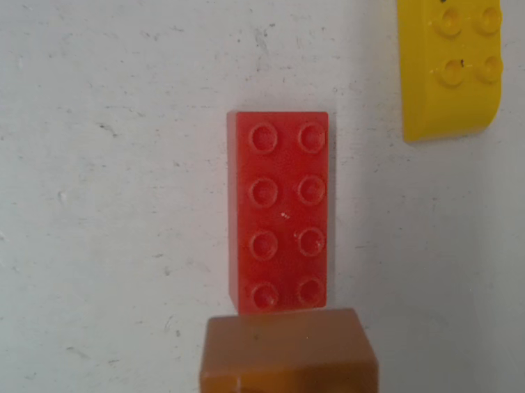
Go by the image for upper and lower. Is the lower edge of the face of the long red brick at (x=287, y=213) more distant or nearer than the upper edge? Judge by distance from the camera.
more distant
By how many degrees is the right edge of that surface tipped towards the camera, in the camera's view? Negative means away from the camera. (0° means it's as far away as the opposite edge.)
-17
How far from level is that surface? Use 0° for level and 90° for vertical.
5 degrees
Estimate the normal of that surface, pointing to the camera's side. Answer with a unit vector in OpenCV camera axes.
(0.24, 0.11, -0.97)
